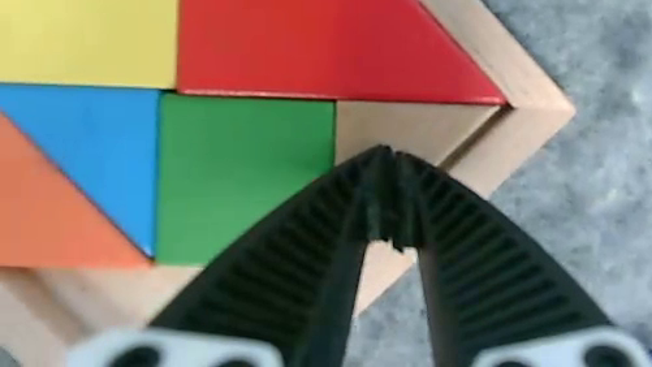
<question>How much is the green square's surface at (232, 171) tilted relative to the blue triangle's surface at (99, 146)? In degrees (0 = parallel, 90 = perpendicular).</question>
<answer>1°</answer>
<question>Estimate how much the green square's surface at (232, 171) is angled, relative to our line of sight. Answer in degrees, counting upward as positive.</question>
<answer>-12</answer>
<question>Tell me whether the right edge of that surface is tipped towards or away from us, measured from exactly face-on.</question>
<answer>towards us</answer>
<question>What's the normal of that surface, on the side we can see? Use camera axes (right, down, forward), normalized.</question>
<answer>x=-0.12, y=0.22, z=-0.97</answer>
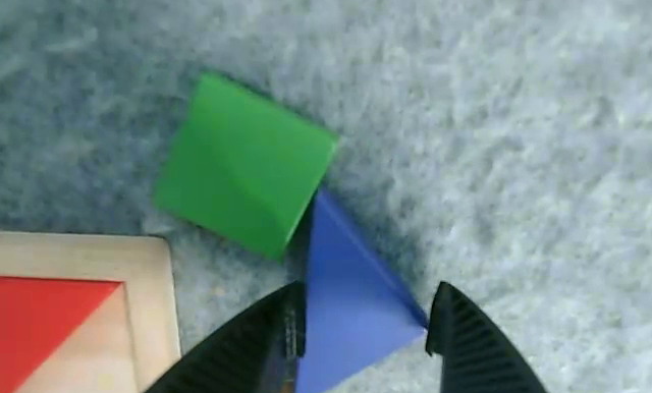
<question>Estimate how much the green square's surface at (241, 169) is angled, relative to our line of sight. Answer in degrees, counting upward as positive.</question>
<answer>-12</answer>
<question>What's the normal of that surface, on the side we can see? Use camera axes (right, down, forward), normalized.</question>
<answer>x=-0.06, y=0.25, z=-0.97</answer>
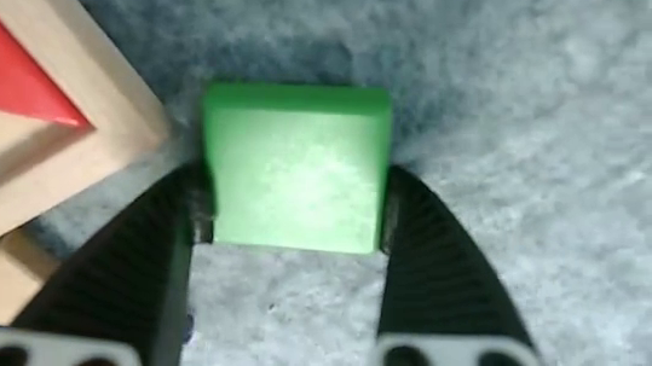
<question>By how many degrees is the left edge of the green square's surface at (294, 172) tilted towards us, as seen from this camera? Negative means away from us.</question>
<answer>-6</answer>
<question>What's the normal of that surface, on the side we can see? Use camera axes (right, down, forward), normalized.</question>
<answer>x=-0.04, y=0.55, z=-0.83</answer>
